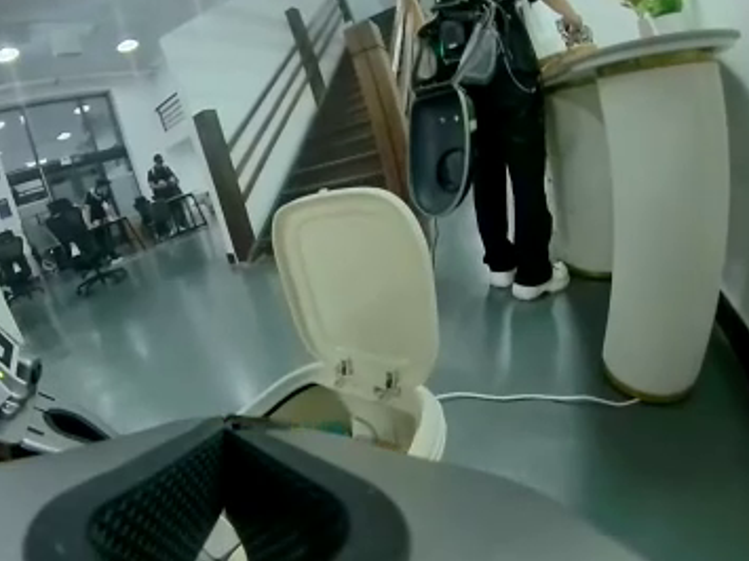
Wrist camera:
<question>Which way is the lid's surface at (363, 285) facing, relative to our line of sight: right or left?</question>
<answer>left</answer>
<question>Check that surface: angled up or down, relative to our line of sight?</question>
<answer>down</answer>
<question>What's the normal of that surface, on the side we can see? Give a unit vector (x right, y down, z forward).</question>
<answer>x=-0.46, y=0.43, z=-0.78</answer>
